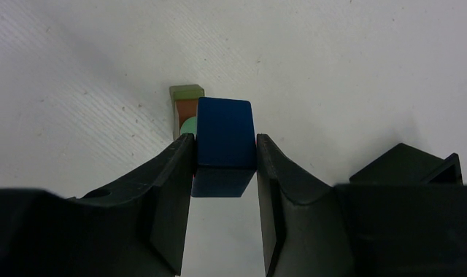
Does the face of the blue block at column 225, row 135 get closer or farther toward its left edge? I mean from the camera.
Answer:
Closer.
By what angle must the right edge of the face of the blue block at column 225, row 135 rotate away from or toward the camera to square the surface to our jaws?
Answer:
Turn it 9 degrees toward the camera.
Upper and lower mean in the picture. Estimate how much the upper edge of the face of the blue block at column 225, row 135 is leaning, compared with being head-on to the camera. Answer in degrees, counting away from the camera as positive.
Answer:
30
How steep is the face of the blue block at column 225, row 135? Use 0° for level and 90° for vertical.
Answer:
49 degrees.
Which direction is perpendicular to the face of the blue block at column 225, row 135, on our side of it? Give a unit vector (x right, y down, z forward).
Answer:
[0.16, -0.48, -0.86]
